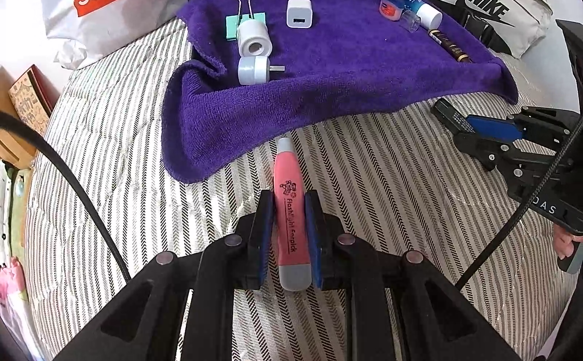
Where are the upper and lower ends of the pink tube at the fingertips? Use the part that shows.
[284, 137] and [296, 291]
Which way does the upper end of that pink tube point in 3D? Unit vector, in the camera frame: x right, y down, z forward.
(-0.08, -0.93, 0.36)
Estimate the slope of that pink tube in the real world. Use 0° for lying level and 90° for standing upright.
2 degrees
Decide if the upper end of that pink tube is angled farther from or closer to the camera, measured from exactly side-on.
Farther from the camera
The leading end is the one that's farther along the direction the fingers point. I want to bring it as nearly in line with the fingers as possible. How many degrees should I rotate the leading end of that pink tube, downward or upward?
Turn it downward by 43 degrees
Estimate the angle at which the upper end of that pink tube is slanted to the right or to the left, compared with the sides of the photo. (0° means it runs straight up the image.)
To the left by 4 degrees
